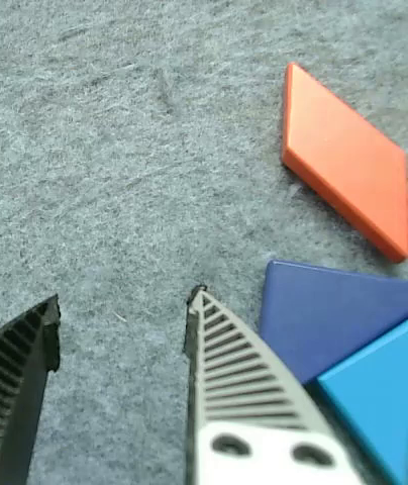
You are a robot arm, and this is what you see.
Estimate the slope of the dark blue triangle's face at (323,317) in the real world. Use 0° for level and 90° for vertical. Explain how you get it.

Normal (right, down, forward): [0.04, -0.26, -0.97]
Up: [0.04, -0.28, -0.96]
Result: 1 degree

